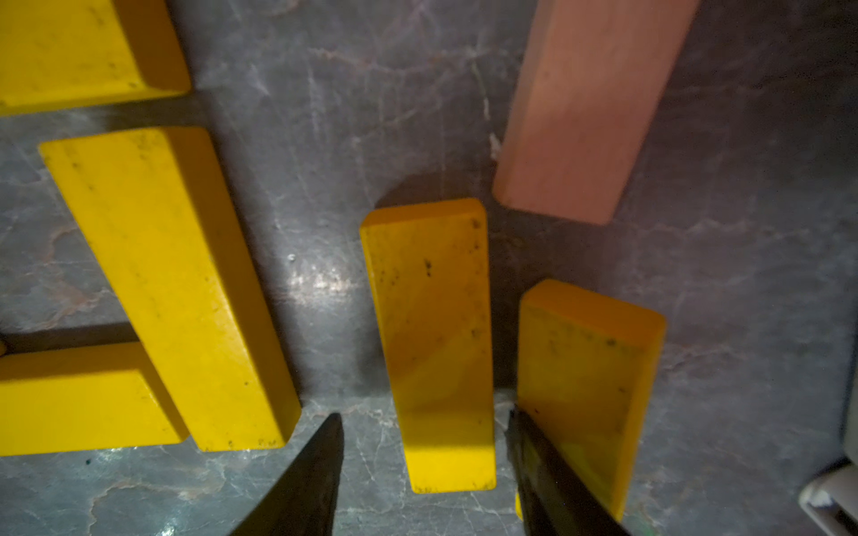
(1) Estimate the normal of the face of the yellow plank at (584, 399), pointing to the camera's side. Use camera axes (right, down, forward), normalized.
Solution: x=-0.74, y=0.30, z=-0.60
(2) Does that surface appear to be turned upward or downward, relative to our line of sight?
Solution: Down
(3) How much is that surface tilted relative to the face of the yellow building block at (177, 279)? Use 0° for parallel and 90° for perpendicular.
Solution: 46 degrees
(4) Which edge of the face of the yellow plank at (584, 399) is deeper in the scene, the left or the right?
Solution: Left
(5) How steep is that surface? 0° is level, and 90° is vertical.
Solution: 48 degrees
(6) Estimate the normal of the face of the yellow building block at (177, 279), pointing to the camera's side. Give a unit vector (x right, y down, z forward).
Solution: x=-0.03, y=0.39, z=-0.92
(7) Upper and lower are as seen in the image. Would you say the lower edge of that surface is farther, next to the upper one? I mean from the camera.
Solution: Yes
